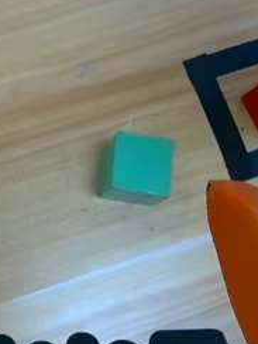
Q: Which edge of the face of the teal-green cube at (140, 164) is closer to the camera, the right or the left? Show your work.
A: Normal (right, down, forward): [0.25, -0.21, -0.95]
Result: left
